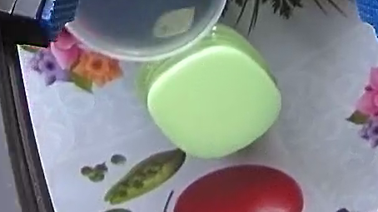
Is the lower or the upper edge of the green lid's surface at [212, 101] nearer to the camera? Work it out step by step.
Normal (right, down, forward): [0.08, 0.33, -0.94]
Result: upper
